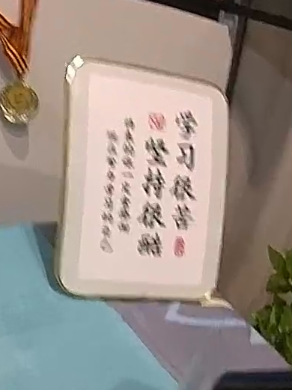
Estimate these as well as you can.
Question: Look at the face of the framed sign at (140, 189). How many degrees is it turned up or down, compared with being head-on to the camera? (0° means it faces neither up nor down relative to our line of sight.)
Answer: 0 degrees

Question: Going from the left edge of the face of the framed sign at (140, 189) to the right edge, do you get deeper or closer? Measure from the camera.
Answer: deeper

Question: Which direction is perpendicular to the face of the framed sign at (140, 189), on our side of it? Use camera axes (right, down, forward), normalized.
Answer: [0.43, 0.01, -0.90]

